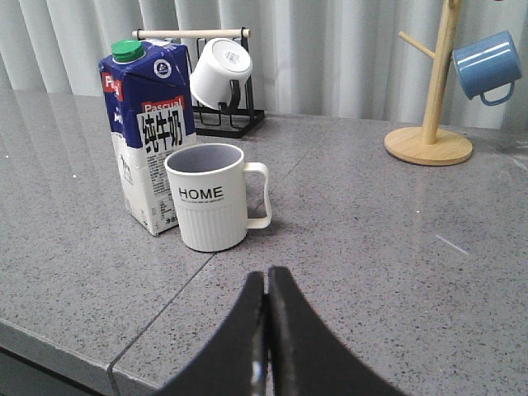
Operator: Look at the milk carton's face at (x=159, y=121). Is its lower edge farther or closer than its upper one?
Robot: farther
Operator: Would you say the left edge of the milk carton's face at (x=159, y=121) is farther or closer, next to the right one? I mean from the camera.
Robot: closer
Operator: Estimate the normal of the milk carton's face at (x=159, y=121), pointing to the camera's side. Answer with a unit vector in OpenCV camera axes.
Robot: (0.68, 0.33, -0.65)
